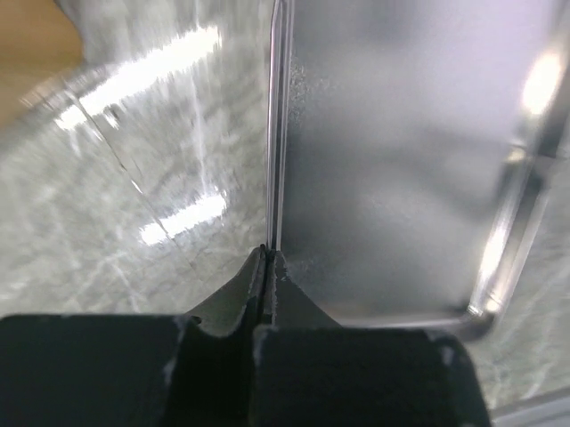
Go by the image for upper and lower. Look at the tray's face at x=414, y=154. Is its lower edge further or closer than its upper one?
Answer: further
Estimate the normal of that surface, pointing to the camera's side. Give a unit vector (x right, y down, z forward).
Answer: [0.06, 0.40, -0.91]
